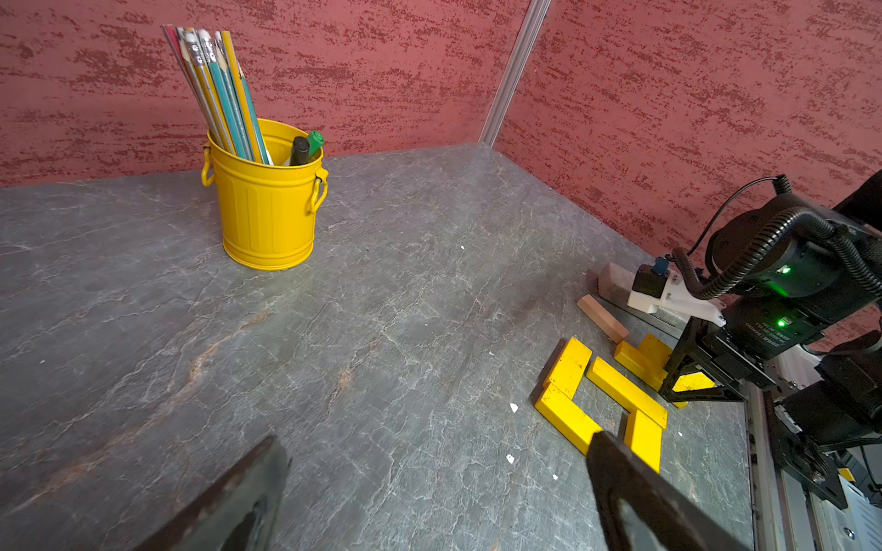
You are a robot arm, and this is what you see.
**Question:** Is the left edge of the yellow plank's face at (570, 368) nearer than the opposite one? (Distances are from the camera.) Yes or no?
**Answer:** Yes

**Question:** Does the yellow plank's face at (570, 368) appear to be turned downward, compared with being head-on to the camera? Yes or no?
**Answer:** No

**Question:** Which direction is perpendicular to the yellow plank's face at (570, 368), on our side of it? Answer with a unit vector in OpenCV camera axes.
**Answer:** (0.33, -0.70, -0.63)

